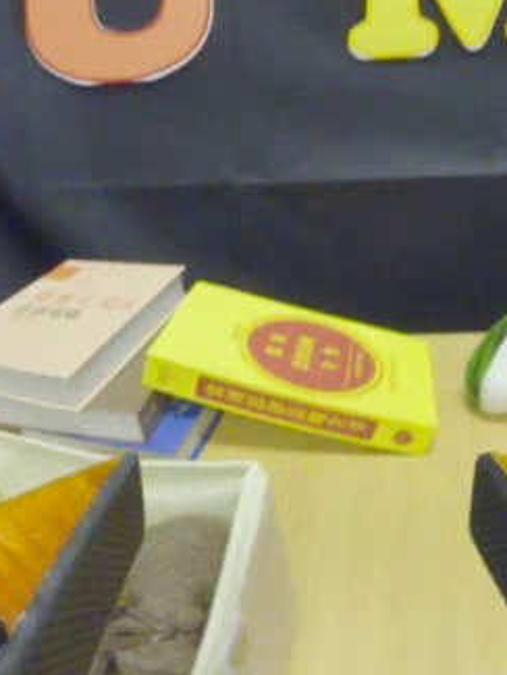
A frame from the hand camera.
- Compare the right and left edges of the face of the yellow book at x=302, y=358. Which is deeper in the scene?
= Right
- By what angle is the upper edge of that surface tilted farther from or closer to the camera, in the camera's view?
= 53° farther
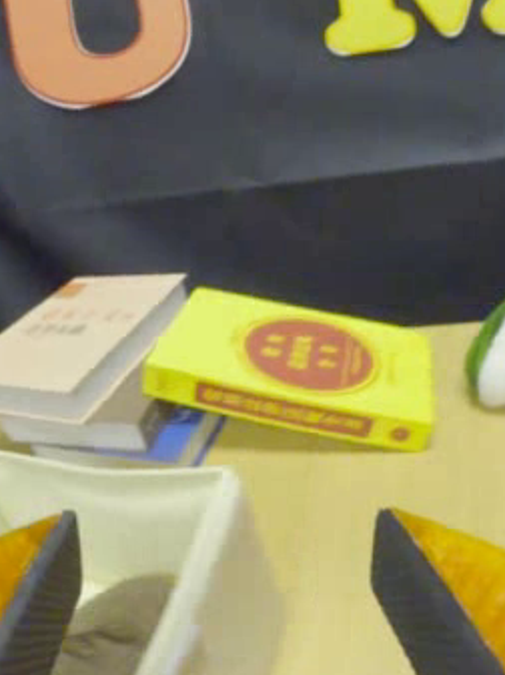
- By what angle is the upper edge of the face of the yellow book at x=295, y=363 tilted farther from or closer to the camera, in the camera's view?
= 51° farther
